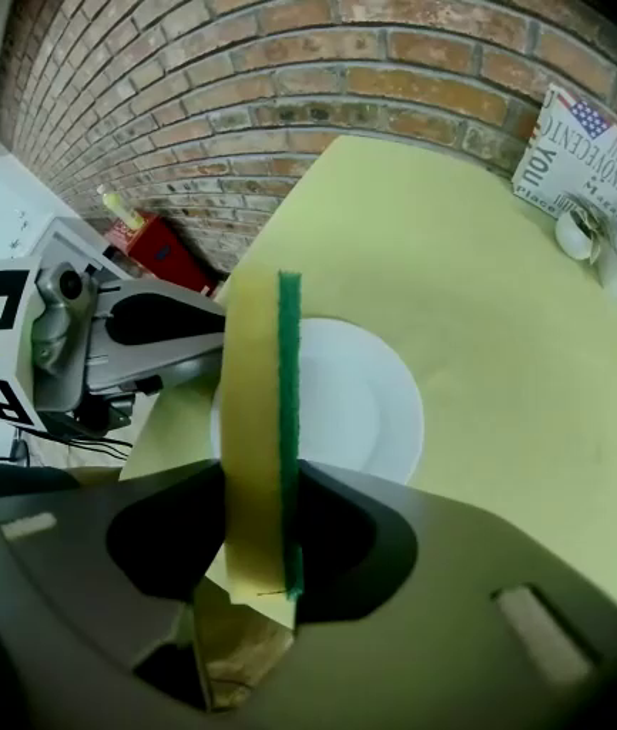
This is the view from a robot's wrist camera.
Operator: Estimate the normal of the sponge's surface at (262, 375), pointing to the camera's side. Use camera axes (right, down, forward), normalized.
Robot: x=0.21, y=-0.27, z=-0.94
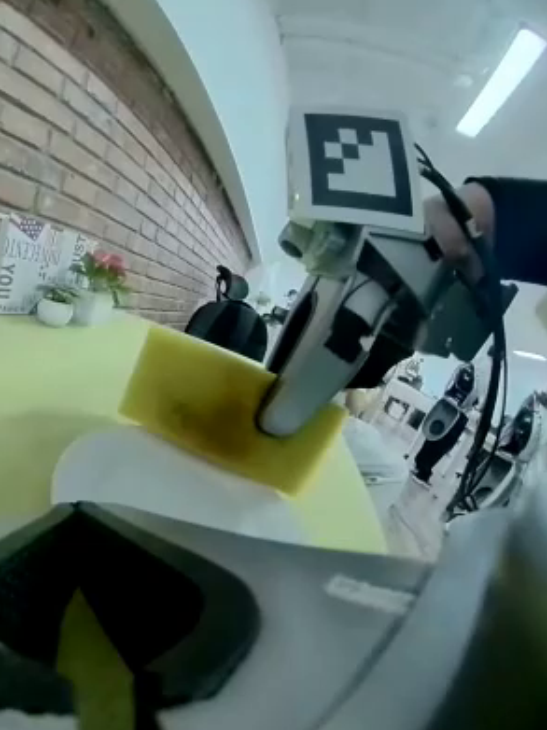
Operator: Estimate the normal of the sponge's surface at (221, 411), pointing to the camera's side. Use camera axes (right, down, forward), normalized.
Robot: x=0.16, y=0.15, z=-0.98
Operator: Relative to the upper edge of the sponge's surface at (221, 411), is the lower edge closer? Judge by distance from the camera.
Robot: Nope.
